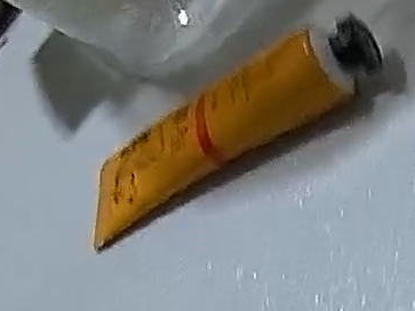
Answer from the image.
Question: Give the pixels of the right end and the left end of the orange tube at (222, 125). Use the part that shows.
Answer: (373, 38) and (78, 224)

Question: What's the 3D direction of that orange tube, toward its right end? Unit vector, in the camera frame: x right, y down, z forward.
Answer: [0.70, -0.45, -0.56]

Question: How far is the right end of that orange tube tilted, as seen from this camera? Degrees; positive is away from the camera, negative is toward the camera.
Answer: -34

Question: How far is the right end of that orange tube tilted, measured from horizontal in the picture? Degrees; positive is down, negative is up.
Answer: -32

